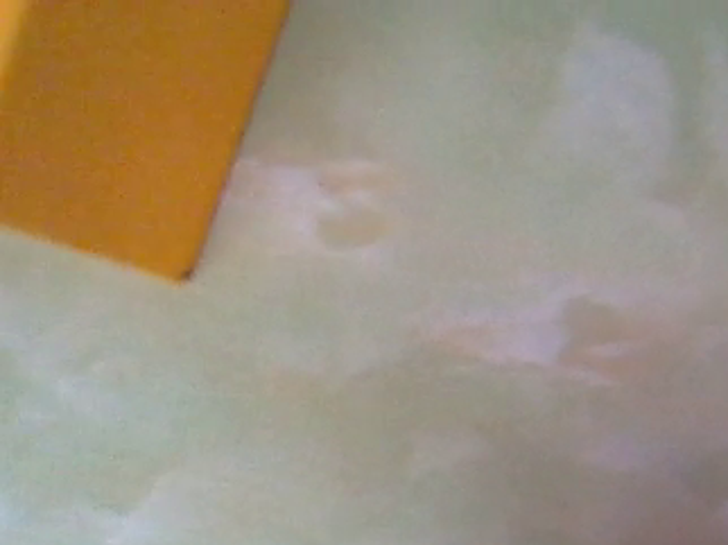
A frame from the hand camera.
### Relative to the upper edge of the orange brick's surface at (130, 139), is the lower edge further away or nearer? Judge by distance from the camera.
Further away

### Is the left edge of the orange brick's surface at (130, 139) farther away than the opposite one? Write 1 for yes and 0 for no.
0

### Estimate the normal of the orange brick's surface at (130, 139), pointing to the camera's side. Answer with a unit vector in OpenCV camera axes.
[0.87, 0.35, -0.36]

